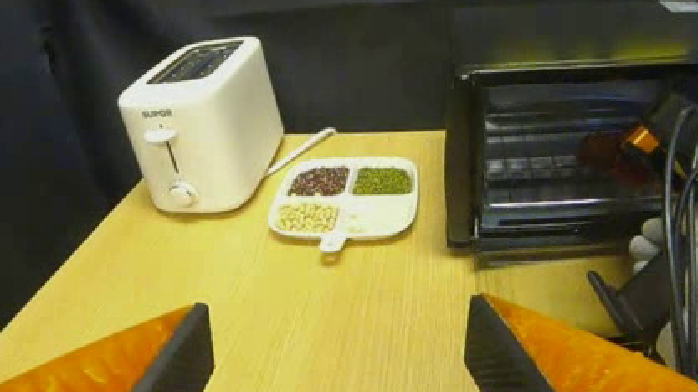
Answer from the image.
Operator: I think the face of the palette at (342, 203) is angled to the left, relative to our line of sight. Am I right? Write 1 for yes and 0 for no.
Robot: 1
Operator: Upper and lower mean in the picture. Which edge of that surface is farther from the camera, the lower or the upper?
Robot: The upper edge.
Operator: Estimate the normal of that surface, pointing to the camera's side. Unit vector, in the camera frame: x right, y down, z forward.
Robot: (-0.11, -0.76, -0.64)
